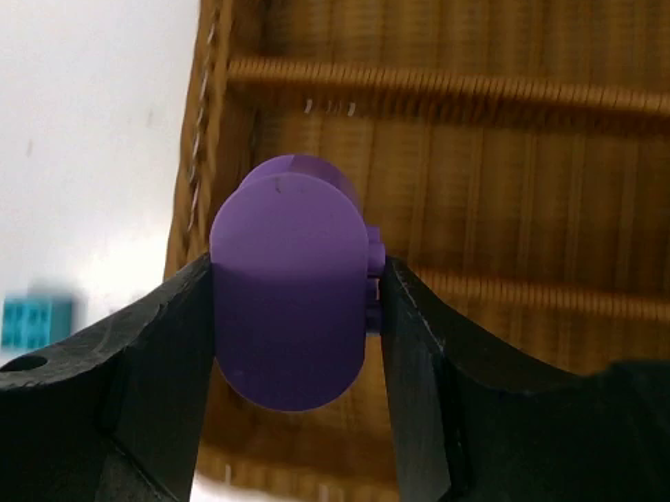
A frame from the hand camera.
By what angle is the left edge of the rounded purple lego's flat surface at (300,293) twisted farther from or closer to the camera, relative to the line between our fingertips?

3° farther

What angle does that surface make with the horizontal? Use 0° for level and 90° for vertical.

12°

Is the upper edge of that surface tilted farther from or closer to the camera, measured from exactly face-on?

closer

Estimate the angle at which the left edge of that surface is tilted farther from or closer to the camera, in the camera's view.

6° farther

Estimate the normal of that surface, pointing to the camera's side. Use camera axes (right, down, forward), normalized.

(-0.03, 0.24, -0.97)

